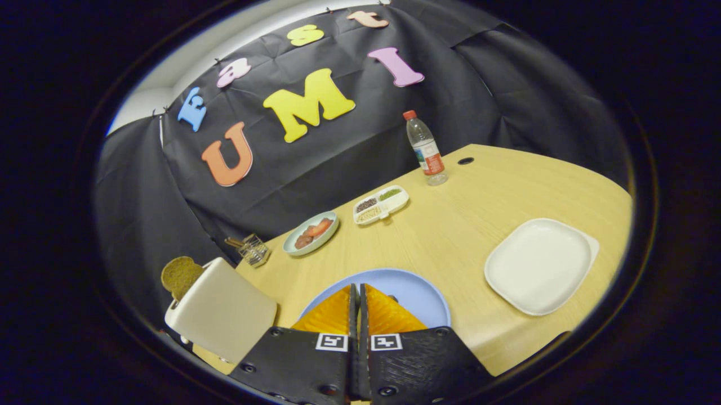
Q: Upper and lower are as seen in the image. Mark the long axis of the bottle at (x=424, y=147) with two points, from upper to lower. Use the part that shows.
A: (x=407, y=111) and (x=438, y=184)
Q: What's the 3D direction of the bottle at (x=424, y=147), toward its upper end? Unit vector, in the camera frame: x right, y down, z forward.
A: (-0.39, -0.88, -0.26)
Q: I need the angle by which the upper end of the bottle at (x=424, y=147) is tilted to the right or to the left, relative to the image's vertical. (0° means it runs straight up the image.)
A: 23 degrees left
